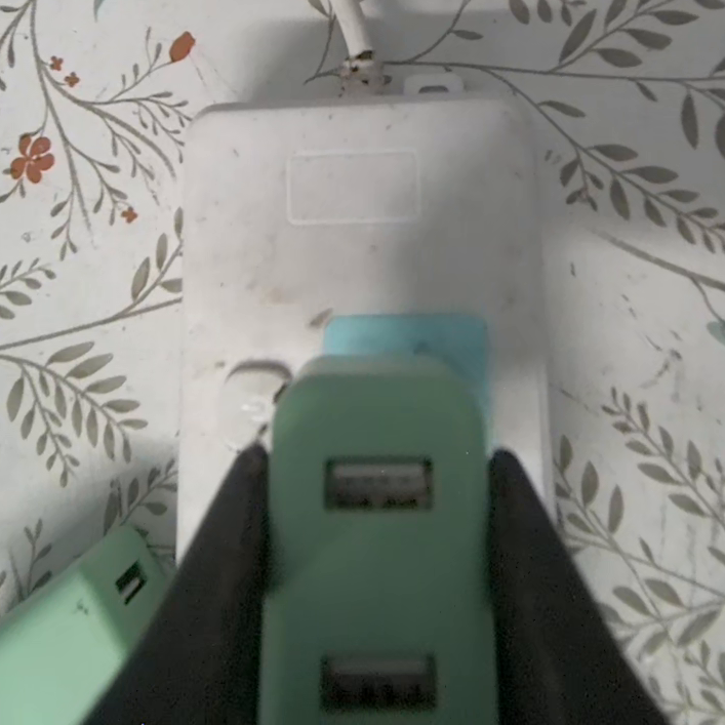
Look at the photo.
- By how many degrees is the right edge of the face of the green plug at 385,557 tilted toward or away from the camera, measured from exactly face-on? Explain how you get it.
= Normal (right, down, forward): x=-0.04, y=0.08, z=-1.00
Result: 0 degrees
